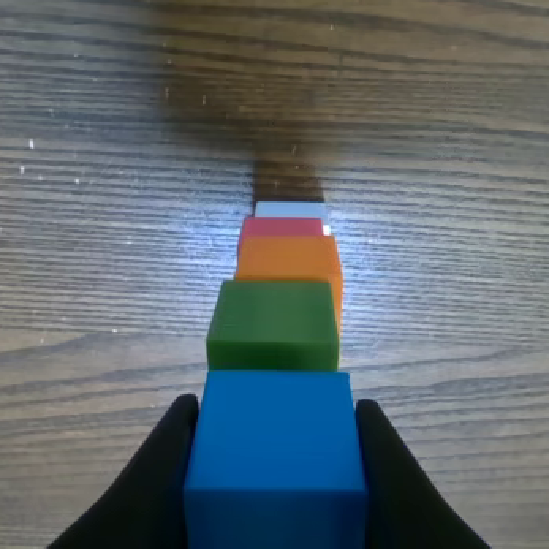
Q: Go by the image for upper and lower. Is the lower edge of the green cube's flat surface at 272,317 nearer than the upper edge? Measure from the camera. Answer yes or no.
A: Yes
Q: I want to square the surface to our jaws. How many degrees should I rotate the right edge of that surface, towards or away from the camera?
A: Turn it away from the camera by 2 degrees
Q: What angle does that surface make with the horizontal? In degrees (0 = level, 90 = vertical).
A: 82 degrees
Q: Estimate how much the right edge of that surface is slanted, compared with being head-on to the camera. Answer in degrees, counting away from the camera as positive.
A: -2
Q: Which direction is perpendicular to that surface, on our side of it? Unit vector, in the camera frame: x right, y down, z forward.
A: [-0.02, -0.84, -0.53]
